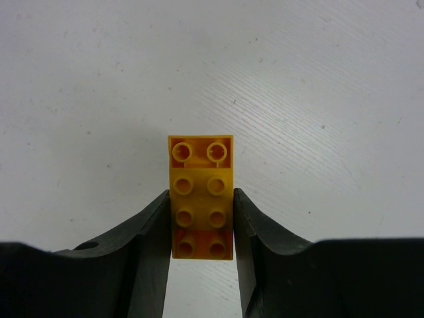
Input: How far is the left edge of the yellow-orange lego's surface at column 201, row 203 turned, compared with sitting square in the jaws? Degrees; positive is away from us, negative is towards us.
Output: 3
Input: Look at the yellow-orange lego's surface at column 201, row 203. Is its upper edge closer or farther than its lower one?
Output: closer
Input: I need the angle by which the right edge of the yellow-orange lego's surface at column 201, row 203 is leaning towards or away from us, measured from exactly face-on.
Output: 6 degrees towards
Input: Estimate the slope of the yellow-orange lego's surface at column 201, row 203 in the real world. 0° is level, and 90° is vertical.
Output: 5 degrees
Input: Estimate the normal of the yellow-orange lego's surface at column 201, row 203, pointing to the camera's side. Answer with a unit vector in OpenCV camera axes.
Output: (-0.06, 0.09, -0.99)
